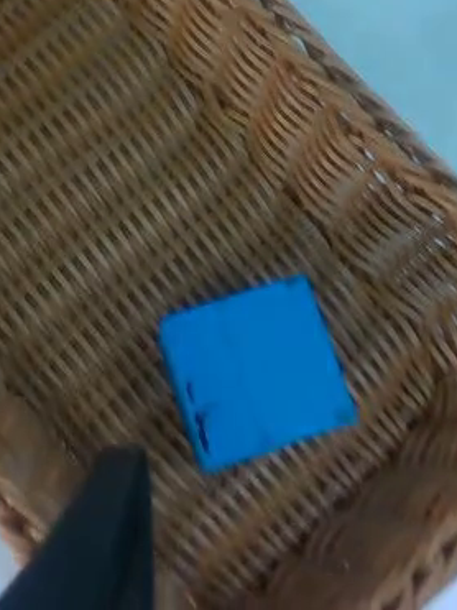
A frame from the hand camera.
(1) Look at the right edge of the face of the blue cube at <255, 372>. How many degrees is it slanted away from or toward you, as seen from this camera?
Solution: 5° away from me.
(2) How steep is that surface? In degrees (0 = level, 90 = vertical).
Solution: 4°.
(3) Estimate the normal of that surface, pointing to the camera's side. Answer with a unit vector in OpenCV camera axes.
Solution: (0.06, -0.17, -0.98)
